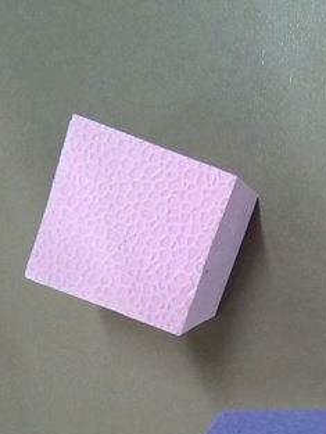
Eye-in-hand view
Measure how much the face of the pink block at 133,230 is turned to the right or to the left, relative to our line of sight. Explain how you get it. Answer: Normal (right, down, forward): [-0.28, -0.07, -0.96]
Result: Left by 19°
